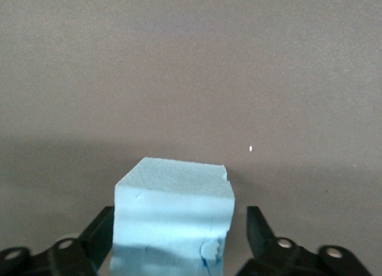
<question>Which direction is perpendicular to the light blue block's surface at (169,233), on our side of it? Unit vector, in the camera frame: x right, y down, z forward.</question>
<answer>(-0.05, 0.10, -0.99)</answer>
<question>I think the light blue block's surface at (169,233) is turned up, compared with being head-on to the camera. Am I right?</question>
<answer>no</answer>
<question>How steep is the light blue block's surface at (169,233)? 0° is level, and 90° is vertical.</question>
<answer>3°</answer>
